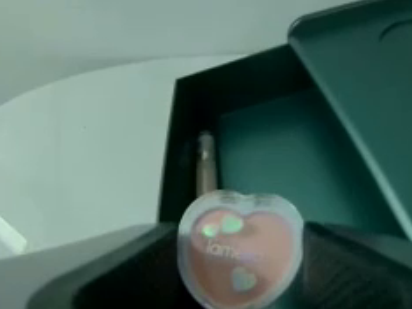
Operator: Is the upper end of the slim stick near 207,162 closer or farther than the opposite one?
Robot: Farther
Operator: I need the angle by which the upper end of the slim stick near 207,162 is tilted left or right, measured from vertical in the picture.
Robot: Left by 1°
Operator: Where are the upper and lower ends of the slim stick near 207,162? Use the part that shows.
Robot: 206,130 and 207,195
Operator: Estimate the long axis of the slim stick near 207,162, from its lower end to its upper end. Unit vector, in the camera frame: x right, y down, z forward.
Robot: (-0.02, -0.80, 0.59)
